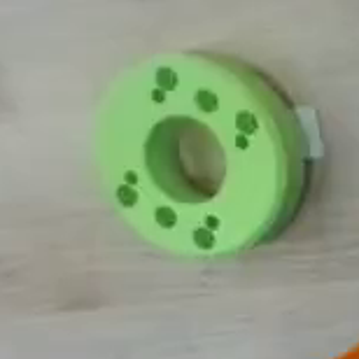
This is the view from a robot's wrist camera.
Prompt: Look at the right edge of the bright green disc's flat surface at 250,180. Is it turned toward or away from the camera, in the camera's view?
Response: toward the camera

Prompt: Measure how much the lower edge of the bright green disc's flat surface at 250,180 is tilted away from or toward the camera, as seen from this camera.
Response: 10° away from the camera

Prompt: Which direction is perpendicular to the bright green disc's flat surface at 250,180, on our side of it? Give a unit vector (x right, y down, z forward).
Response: [-0.60, 0.15, -0.79]

